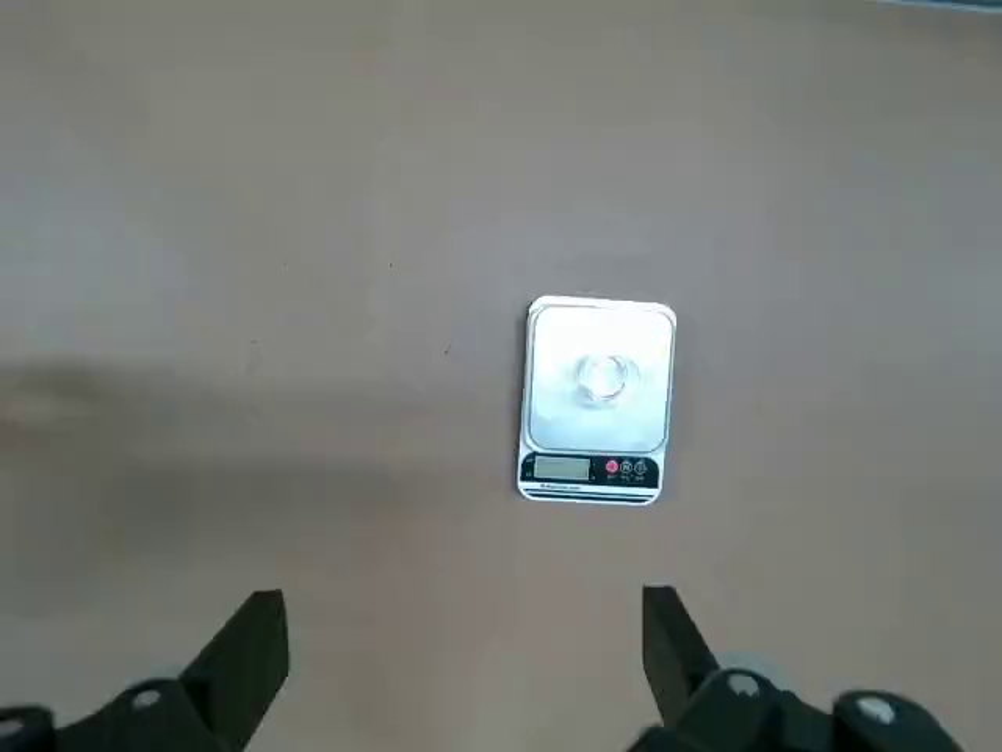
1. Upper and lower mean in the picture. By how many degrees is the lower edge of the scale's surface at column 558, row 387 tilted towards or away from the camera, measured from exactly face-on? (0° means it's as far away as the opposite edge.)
Away by 7°.
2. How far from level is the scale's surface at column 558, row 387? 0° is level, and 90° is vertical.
2°.
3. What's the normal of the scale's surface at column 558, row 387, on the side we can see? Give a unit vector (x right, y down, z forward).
(0.04, 0.10, -0.99)
